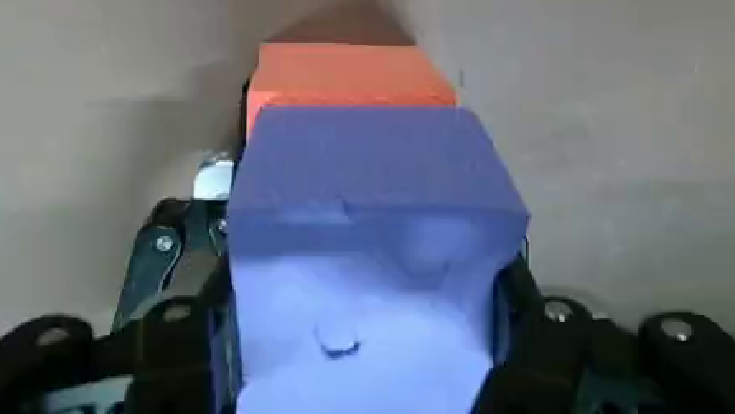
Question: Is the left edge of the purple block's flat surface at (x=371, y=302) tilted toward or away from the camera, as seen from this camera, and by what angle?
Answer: toward by 4°

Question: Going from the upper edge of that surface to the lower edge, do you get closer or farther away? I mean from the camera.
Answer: farther away

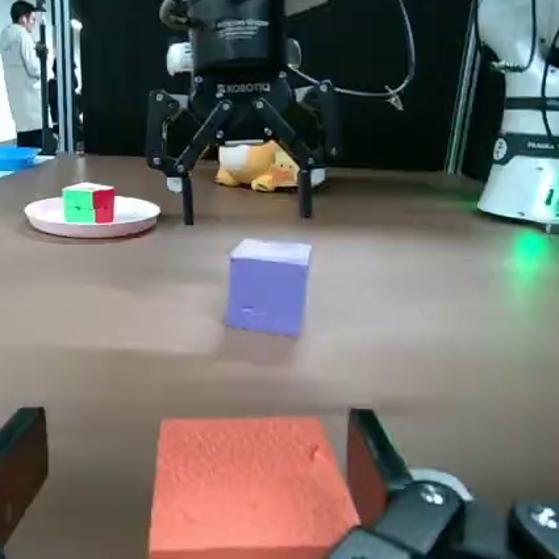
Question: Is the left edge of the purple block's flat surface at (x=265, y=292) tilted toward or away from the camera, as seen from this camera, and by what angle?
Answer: away by 7°

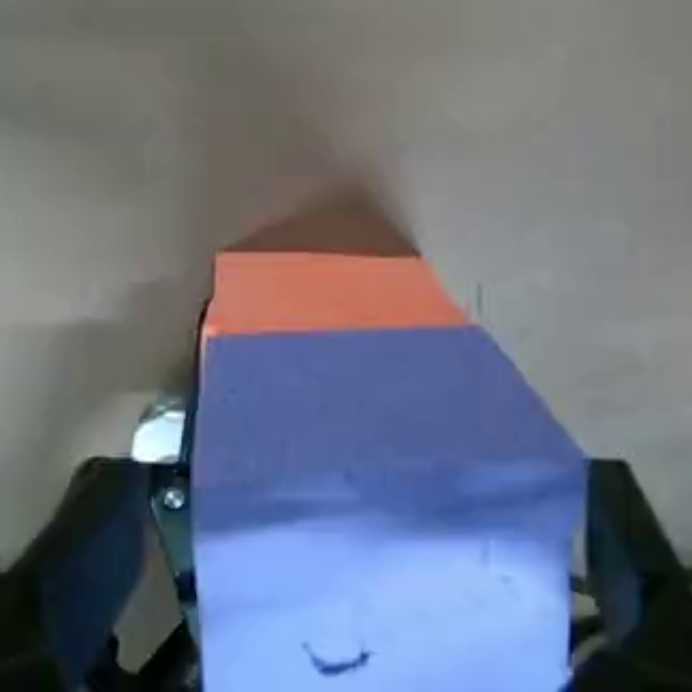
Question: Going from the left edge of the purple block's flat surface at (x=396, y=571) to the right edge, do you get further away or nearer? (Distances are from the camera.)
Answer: further away

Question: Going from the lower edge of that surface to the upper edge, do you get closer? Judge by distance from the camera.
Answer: yes

